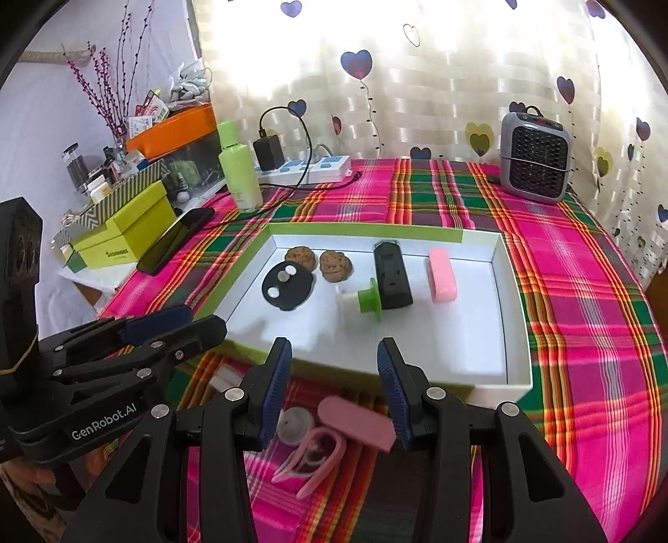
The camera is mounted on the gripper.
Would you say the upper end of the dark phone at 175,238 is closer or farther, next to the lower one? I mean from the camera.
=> Farther
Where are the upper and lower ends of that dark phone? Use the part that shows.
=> 210,205 and 142,274
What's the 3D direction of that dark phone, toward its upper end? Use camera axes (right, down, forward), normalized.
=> (0.42, -0.71, 0.57)
